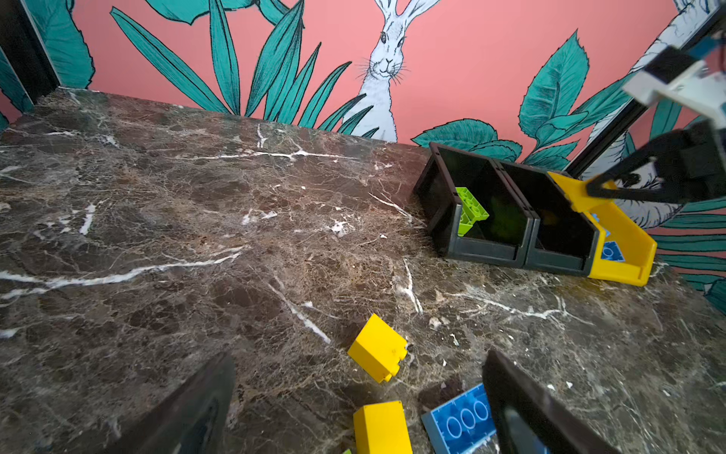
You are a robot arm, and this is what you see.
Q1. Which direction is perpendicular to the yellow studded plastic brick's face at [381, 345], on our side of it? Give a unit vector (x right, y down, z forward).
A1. [0.27, -0.66, -0.70]

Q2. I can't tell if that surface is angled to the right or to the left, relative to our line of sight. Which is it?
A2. to the right

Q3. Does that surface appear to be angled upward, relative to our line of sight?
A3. yes

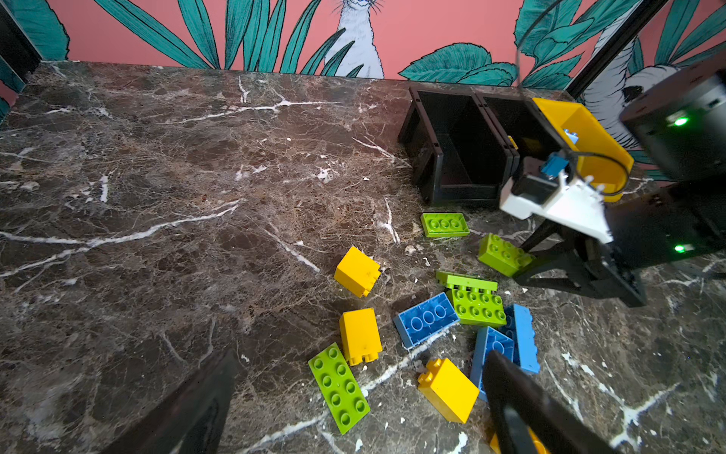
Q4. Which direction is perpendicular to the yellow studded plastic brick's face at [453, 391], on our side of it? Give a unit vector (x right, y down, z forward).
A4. [0.20, -0.52, -0.83]

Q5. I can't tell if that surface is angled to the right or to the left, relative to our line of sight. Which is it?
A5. to the right

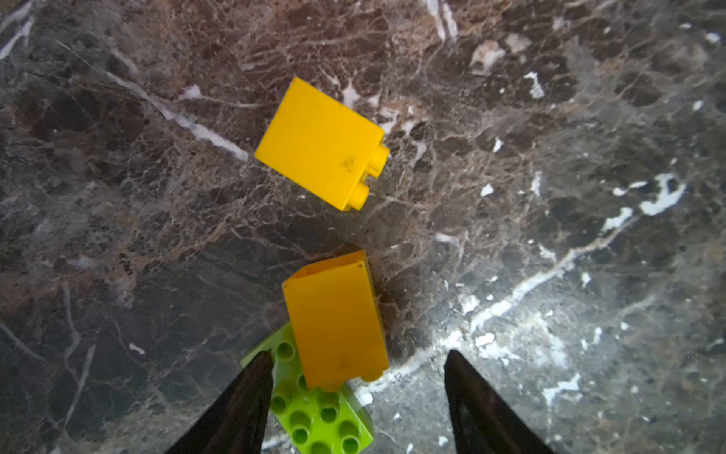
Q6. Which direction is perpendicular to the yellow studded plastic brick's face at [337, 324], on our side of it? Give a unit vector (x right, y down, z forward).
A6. [-0.02, 0.05, -1.00]

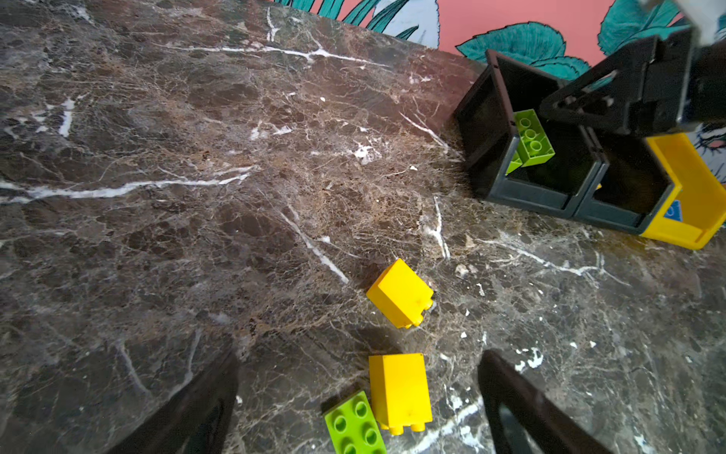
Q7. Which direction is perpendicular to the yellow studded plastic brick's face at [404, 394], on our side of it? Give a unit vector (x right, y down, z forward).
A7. [0.30, -0.42, -0.86]

